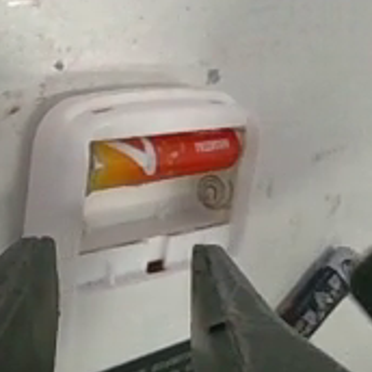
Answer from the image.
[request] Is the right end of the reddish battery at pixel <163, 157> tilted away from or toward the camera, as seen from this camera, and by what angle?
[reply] 42 degrees away from the camera
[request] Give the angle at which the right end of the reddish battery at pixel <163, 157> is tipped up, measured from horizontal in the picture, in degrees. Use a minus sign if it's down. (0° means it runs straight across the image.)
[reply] 7
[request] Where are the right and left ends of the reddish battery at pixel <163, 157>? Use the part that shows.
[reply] <243, 147> and <84, 167>
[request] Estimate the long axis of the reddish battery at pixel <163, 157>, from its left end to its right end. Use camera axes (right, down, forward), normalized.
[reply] [0.73, -0.11, 0.67]
